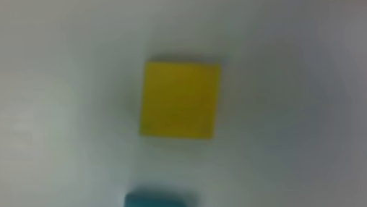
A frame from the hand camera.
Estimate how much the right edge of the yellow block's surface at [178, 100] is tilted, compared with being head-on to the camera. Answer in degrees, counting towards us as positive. -6
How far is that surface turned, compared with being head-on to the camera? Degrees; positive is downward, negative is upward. 1
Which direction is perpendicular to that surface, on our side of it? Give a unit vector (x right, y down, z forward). [0.12, 0.02, -0.99]
